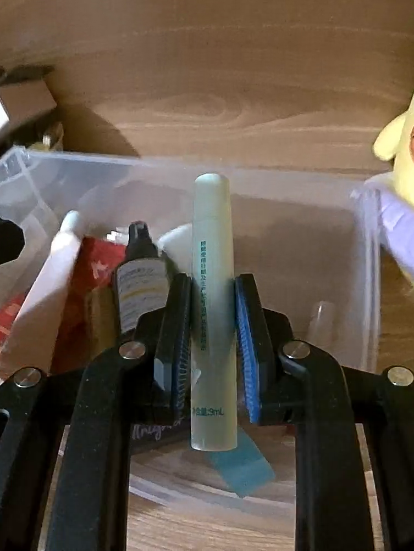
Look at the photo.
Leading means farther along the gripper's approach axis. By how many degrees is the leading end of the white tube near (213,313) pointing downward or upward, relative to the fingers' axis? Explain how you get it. Ends: upper (212,174); lower (214,451)
Axis, lower to upper (right, down, forward): [0.00, -0.94, 0.34]
Fingers: [0.00, -0.46, 0.89]
Result: Up by 43 degrees
